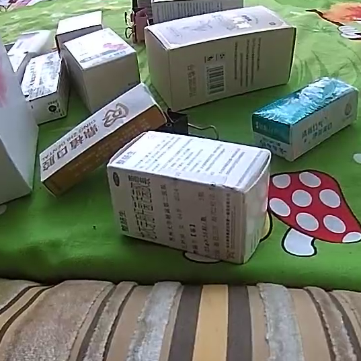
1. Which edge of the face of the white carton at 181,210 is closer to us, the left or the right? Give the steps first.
Normal (right, down, forward): (-0.43, 0.50, -0.76)
Result: The right edge
